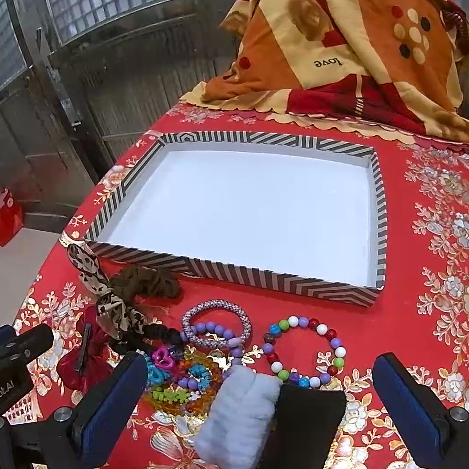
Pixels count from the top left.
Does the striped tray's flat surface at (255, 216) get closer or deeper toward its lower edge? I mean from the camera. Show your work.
Normal (right, down, forward): (-0.15, -0.63, -0.76)
Result: Closer

